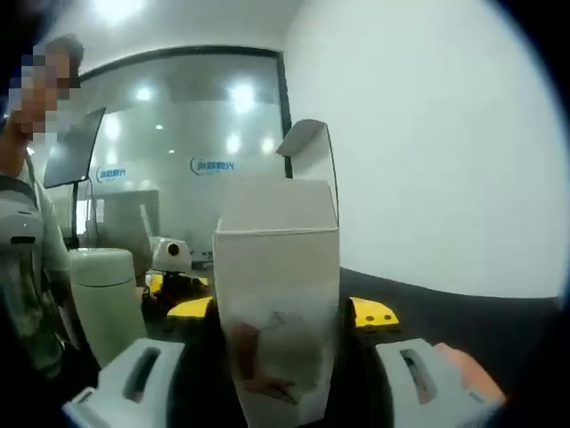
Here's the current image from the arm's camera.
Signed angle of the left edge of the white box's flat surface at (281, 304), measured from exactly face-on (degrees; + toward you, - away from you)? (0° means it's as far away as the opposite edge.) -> 7
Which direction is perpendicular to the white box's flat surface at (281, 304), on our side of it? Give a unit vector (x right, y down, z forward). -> [0.12, -0.06, -0.99]
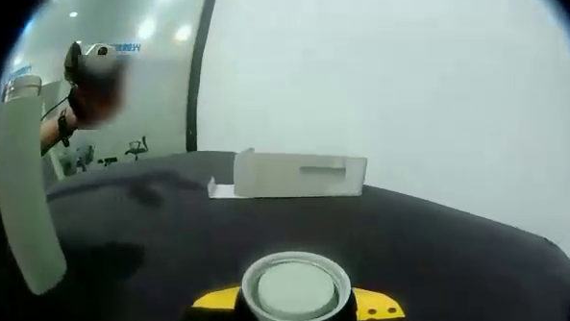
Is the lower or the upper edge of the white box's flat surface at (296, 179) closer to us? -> upper
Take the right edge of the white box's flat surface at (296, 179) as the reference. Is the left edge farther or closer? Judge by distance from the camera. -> closer
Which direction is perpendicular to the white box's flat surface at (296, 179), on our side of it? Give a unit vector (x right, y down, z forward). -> [0.20, 0.21, -0.96]
